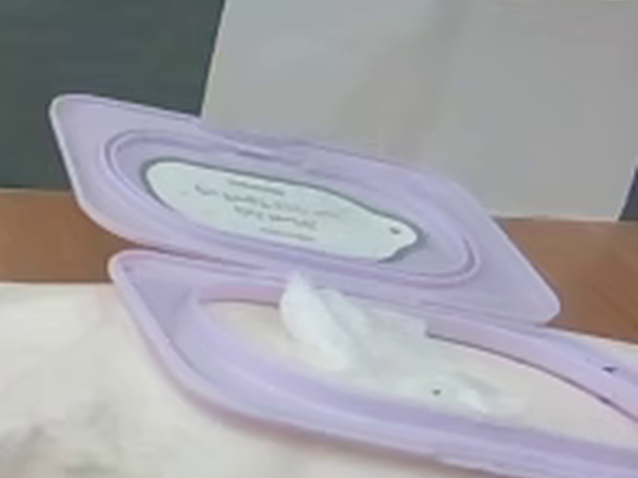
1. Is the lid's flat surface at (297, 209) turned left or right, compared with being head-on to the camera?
Right
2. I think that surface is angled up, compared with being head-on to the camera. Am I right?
Yes
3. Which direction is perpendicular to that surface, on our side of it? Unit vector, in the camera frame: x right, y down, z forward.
[0.38, -0.82, -0.43]
